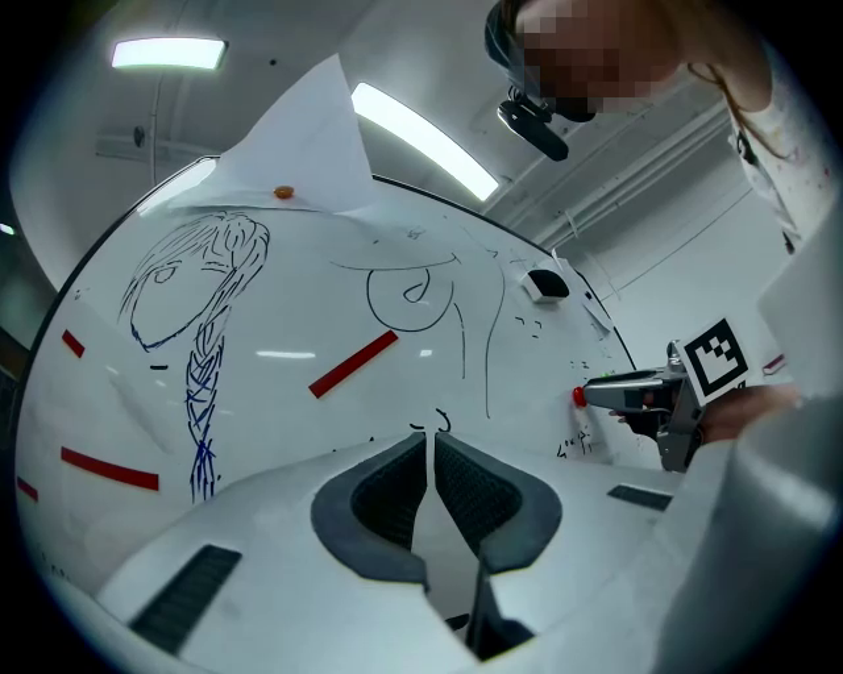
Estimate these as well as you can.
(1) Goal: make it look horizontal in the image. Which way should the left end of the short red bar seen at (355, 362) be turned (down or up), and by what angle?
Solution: turn it 37 deg up
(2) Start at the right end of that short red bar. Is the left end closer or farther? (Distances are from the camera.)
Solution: closer
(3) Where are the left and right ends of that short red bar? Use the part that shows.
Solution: (313, 393) and (394, 333)
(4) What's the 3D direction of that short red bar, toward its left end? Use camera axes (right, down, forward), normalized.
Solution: [-0.60, 0.51, -0.62]
